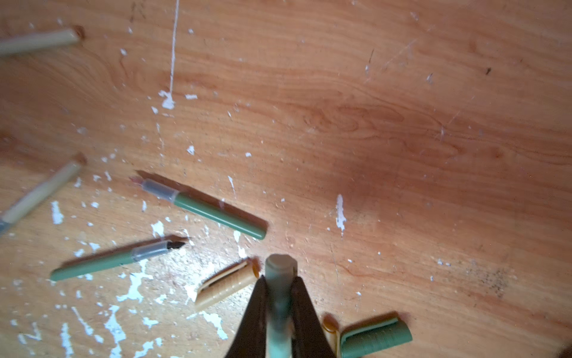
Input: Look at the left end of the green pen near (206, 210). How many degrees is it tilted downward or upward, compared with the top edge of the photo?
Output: 23° up
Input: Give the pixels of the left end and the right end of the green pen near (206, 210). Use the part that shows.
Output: (138, 182) and (265, 235)
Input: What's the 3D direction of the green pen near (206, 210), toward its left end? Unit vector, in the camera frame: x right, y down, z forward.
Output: [-0.93, -0.36, -0.02]
